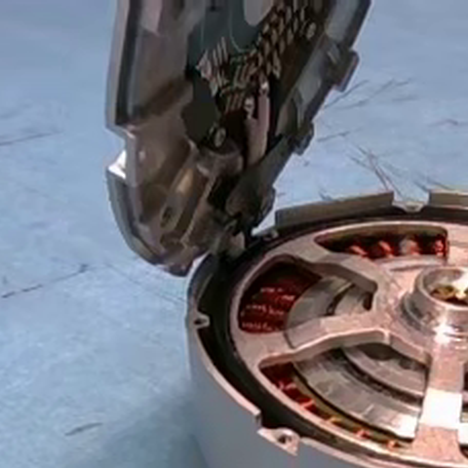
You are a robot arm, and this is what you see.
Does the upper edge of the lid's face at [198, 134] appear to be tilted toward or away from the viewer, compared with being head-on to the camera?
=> toward
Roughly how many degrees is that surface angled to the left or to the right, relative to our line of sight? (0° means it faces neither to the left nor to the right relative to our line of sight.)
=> right by 58 degrees
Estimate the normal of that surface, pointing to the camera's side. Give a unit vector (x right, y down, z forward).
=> x=0.84, y=0.31, z=-0.44
